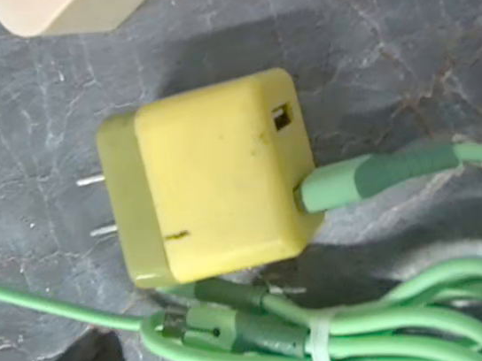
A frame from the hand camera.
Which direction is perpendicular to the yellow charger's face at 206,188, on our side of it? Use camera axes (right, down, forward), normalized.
x=-0.44, y=0.26, z=-0.86

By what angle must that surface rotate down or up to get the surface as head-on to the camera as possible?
turn it up by 18°

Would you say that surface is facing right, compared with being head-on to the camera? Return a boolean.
false

